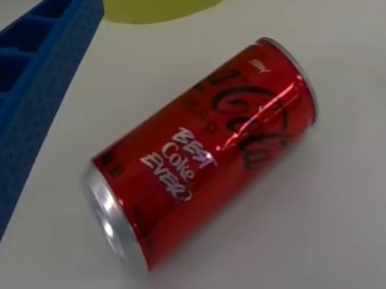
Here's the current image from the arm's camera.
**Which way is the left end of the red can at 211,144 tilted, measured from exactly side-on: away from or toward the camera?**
Toward the camera.

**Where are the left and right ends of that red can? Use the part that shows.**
105,234 and 301,69

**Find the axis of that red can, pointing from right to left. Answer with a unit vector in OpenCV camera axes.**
[-0.79, 0.57, -0.24]

